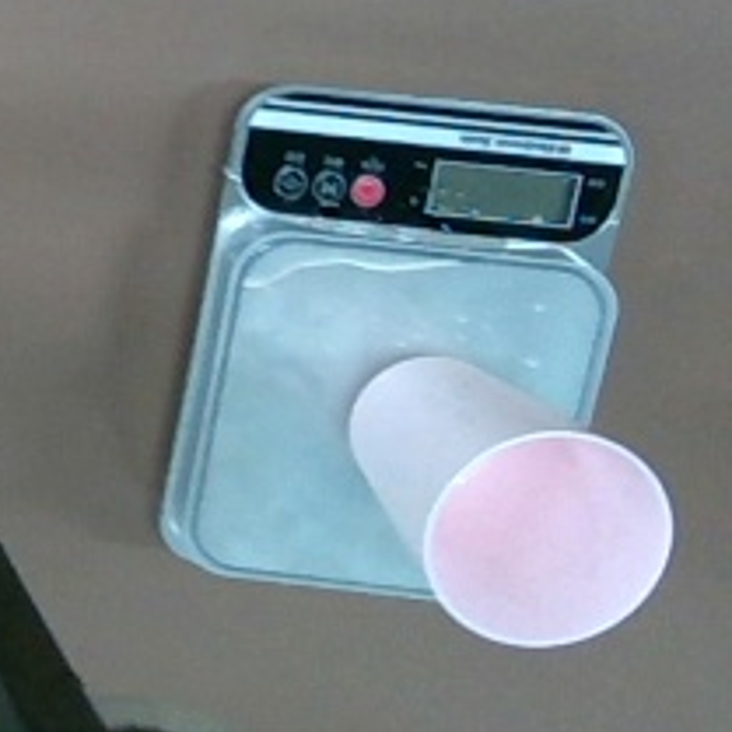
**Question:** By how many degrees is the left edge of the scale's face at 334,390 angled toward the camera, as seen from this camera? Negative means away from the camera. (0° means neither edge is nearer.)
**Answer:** 23

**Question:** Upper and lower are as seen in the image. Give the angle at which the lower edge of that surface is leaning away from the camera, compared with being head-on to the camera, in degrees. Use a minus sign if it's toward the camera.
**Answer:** 26

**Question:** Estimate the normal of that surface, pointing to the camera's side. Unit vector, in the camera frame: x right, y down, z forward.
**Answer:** x=0.38, y=0.39, z=-0.84

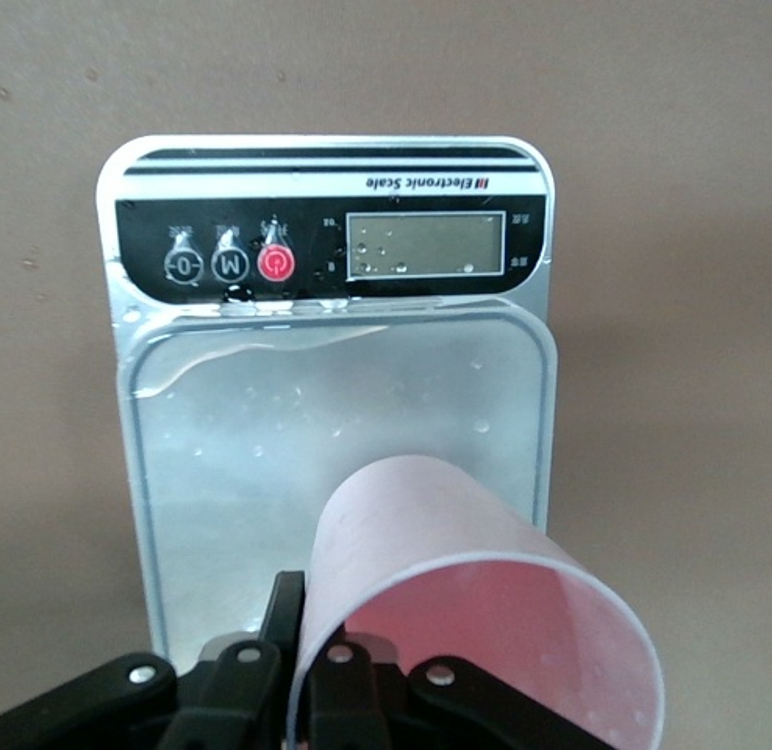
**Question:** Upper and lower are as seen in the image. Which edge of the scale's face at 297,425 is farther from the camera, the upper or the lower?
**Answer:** Lower

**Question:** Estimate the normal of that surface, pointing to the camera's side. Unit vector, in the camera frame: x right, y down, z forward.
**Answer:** x=0.21, y=0.24, z=-0.95

